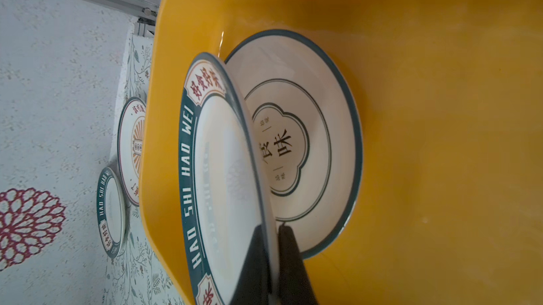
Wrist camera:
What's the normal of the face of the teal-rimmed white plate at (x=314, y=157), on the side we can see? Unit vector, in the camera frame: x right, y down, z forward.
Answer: (-0.67, 0.13, -0.73)
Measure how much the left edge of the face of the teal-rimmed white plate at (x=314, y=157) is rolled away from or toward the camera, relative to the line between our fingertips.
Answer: away from the camera by 42 degrees
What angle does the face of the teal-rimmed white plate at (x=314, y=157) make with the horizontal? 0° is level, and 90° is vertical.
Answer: 2 degrees
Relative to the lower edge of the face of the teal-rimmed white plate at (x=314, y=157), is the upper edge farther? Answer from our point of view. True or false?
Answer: false
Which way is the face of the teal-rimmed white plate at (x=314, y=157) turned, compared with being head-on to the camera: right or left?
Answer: left
